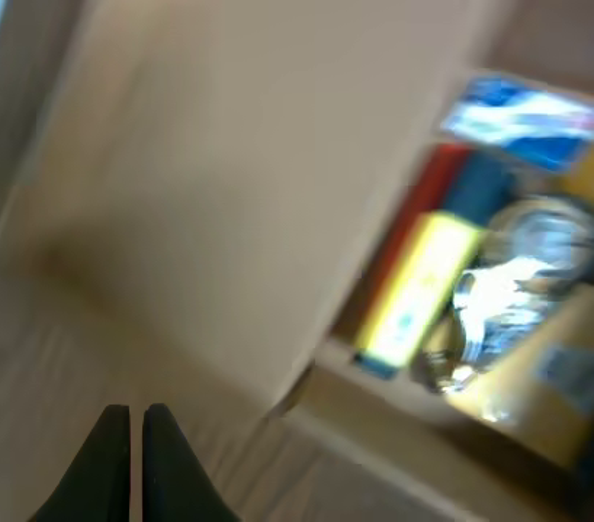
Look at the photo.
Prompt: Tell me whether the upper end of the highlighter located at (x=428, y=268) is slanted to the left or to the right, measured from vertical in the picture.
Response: Right

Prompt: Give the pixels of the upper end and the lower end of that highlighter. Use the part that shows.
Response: (x=498, y=155) and (x=366, y=369)

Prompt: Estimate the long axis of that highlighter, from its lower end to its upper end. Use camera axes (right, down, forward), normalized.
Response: (0.48, -0.87, 0.05)

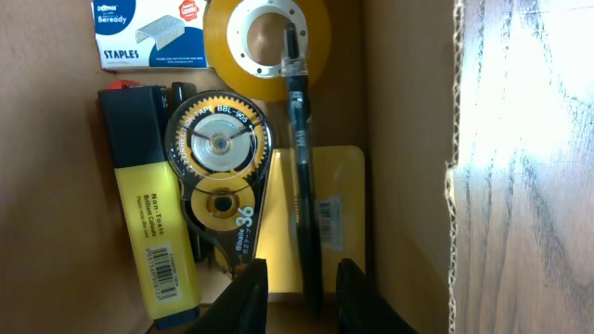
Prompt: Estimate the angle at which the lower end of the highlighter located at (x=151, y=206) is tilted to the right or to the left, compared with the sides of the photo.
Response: 14 degrees right

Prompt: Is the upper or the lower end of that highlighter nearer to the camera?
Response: Upper

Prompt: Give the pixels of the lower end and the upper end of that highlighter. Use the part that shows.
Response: (x=180, y=324) and (x=123, y=88)

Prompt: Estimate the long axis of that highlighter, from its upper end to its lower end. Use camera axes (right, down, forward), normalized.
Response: (0.16, 0.98, 0.15)

